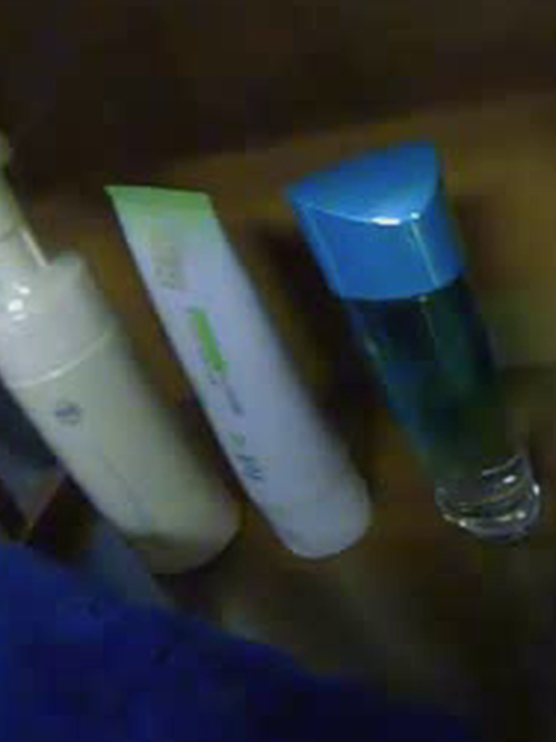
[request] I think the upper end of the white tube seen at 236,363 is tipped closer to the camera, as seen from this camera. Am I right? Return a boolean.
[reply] true
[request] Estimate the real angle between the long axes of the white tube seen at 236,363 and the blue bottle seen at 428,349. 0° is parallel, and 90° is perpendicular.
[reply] 8°
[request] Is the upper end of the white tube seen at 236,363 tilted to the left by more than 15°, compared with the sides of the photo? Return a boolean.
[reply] true
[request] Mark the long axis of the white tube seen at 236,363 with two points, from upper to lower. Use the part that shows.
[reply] 147,172 and 340,551
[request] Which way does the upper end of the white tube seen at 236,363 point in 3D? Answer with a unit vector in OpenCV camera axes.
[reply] [-0.37, -0.82, -0.44]
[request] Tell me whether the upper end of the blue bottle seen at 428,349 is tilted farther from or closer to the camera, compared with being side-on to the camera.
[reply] closer to the camera
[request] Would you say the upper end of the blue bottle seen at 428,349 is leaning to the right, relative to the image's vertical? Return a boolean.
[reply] false
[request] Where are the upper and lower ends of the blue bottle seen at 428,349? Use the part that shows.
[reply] 356,157 and 507,540
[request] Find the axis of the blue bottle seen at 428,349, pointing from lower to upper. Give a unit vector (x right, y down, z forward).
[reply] [-0.37, -0.74, -0.56]
